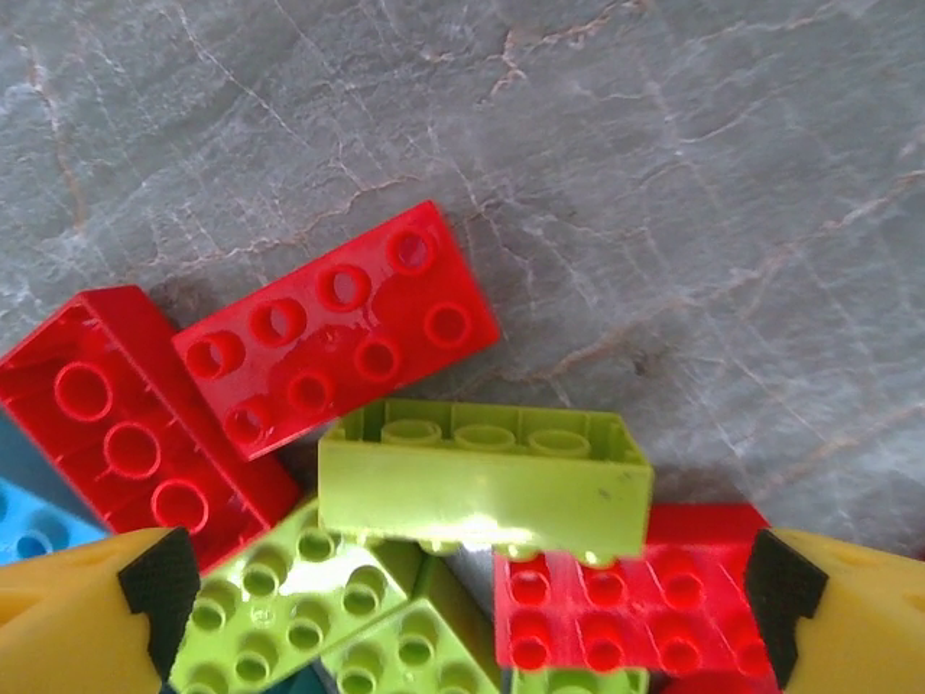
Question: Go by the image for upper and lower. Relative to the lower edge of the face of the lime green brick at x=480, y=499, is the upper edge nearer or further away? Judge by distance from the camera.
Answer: nearer

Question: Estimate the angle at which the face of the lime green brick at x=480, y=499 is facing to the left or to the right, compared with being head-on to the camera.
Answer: left by 3°

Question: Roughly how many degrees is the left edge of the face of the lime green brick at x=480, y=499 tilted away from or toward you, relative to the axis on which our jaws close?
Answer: away by 4°

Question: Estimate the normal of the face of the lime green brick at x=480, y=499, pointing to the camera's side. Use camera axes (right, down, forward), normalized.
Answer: (-0.08, 0.18, -0.98)

